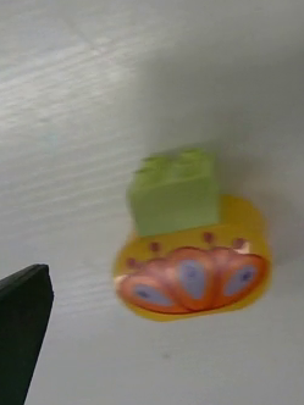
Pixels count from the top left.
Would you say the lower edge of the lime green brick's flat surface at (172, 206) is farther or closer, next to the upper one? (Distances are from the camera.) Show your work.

Normal (right, down, forward): [-0.21, 0.28, -0.94]
Result: Farther.

